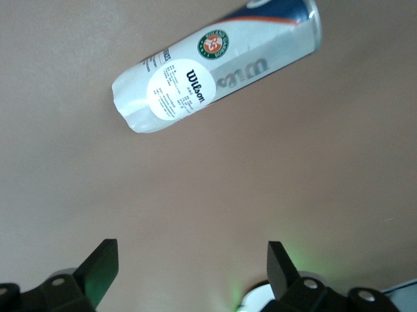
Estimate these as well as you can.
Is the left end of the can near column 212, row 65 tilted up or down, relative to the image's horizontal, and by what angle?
Down by 28 degrees.
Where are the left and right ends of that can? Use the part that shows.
column 120, row 115 and column 317, row 10
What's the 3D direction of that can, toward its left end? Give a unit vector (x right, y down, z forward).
x=-0.89, y=0.41, z=0.19
